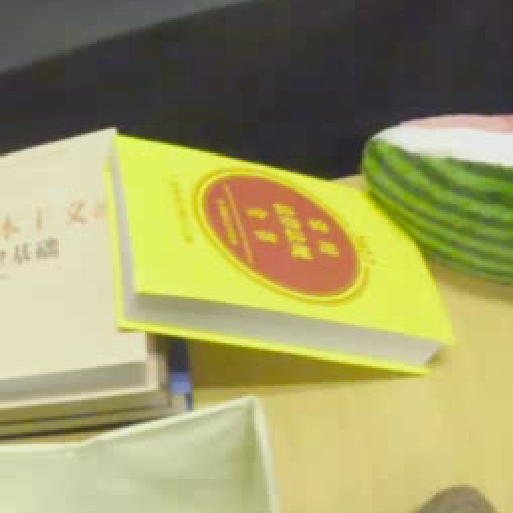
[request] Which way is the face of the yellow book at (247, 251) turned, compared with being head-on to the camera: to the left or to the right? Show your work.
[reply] Normal (right, down, forward): [0.42, -0.68, -0.60]
Result: right
